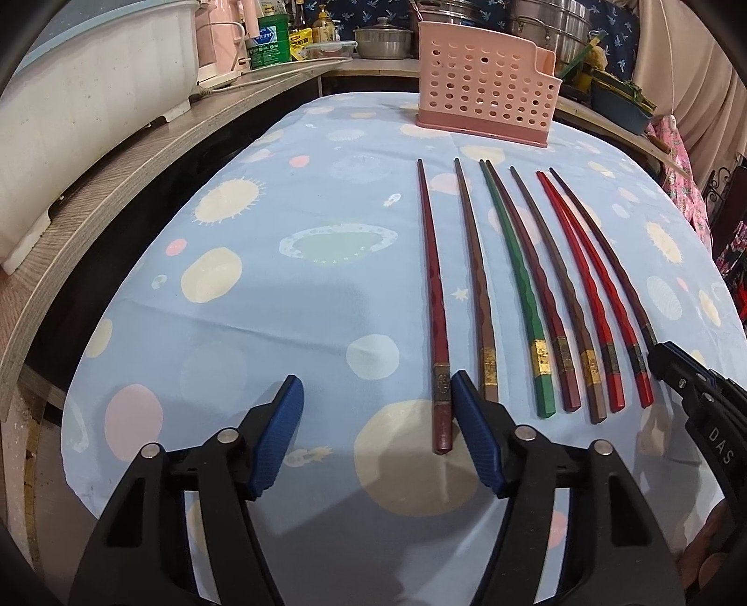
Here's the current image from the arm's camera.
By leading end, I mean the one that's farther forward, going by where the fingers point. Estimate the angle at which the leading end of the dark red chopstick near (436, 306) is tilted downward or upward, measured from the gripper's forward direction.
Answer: 39 degrees up
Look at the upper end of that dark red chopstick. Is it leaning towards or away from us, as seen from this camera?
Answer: Away
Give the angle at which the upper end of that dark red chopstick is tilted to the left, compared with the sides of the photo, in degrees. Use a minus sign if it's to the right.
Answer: 5
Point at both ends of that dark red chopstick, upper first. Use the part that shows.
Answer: (418, 159) and (442, 455)
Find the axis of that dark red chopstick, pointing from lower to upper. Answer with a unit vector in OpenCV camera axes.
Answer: [0.06, -0.81, 0.58]
